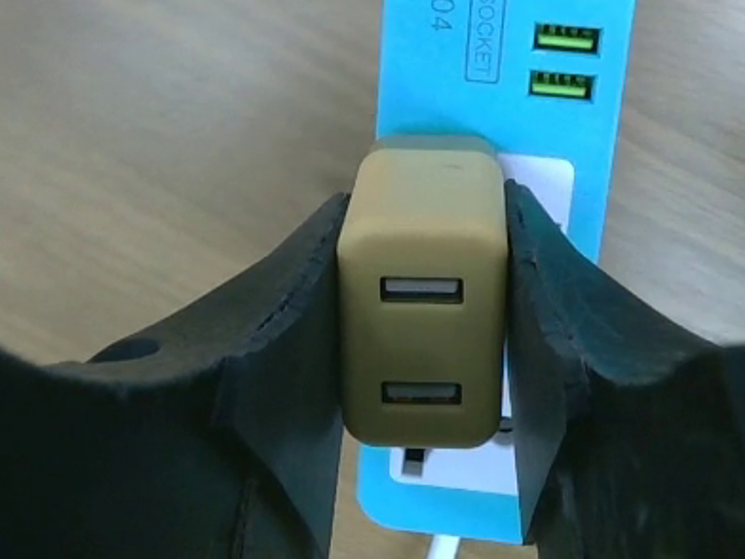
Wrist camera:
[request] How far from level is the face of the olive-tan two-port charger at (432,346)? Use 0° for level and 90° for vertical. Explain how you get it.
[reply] Normal (right, down, forward): x=-0.09, y=0.43, z=-0.90
Up: x=-0.15, y=0.45, z=-0.88
Result: 4 deg.
